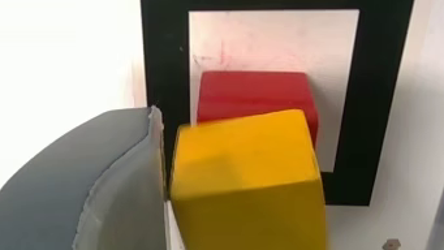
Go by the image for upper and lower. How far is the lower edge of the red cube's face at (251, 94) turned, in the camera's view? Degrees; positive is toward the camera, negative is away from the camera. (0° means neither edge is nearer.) 63
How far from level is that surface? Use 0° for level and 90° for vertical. 89 degrees.
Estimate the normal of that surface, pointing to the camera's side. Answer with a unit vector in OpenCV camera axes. x=0.02, y=-0.86, z=-0.50
